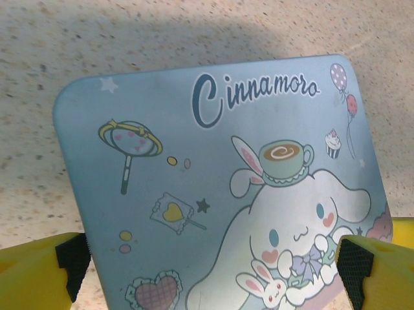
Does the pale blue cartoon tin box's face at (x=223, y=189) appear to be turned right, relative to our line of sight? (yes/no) yes
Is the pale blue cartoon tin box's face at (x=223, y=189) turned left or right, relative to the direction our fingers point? right
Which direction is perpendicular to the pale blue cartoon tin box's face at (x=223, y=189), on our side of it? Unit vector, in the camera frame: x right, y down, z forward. (0.46, -0.11, -0.88)
